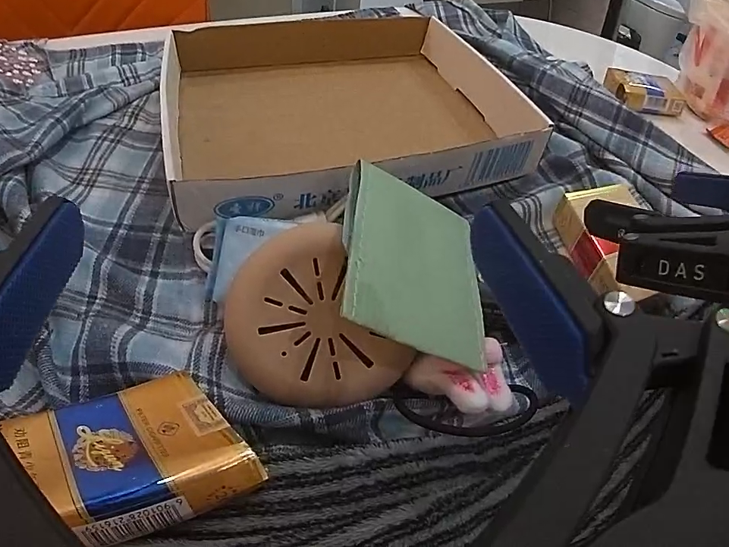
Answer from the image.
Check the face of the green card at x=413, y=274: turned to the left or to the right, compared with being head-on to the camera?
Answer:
to the right
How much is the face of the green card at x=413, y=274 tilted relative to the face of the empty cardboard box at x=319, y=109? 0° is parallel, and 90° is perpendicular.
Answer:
26 deg
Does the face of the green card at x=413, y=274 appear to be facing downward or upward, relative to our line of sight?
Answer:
upward
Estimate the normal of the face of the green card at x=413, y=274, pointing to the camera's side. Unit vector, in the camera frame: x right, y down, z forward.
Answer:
x=0.57, y=-0.53, z=-0.63
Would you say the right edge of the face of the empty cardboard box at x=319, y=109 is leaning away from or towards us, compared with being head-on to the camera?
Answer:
away from us
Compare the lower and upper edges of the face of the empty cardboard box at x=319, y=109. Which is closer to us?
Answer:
the lower edge
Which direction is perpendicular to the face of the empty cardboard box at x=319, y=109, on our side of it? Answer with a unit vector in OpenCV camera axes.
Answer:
x=0.16, y=-0.57, z=-0.81
